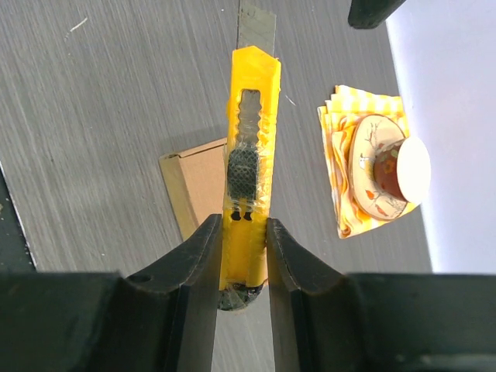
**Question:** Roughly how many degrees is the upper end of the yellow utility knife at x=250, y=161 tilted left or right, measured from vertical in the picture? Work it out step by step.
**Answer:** Ends: upper x=260, y=1; lower x=241, y=310
Result: Right by 3°

